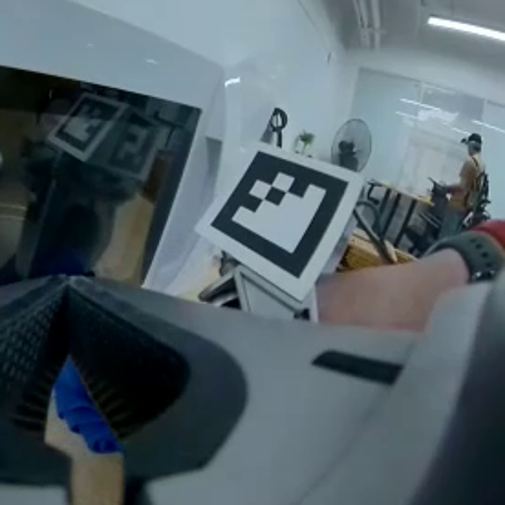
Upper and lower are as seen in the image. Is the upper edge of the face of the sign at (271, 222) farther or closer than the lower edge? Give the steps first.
Normal (right, down, forward): (-0.18, -0.26, -0.95)
Result: Farther.
